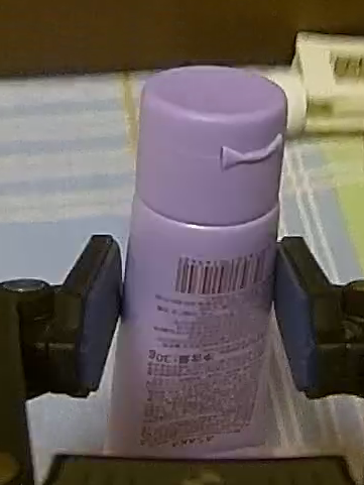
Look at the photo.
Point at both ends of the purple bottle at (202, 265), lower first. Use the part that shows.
(181, 462) and (222, 67)
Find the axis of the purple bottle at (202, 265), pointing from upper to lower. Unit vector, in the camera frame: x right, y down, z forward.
(-0.09, 0.93, 0.35)
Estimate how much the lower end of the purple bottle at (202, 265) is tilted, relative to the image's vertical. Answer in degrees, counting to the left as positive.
6
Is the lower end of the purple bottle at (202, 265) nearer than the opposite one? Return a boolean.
False
